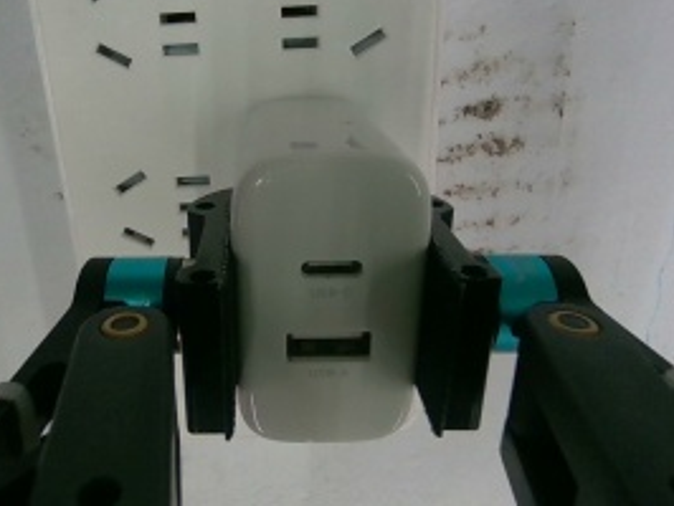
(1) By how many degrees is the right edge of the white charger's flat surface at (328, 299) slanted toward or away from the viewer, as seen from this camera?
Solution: away by 9 degrees
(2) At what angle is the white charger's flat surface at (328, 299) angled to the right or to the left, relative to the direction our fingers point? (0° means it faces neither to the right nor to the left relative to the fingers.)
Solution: right by 2 degrees
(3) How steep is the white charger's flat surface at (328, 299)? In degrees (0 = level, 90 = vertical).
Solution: 4 degrees
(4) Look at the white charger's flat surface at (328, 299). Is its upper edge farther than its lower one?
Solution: nope
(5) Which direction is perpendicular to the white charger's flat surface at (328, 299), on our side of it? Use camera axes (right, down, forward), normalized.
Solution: x=0.16, y=0.37, z=-0.91
